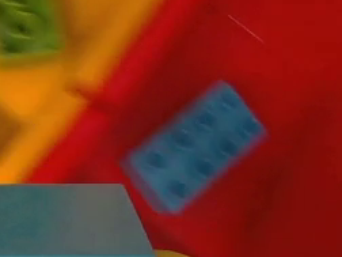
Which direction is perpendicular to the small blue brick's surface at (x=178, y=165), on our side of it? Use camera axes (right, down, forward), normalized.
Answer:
[0.40, -0.15, -0.90]
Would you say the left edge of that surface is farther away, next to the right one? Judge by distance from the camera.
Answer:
Nope.
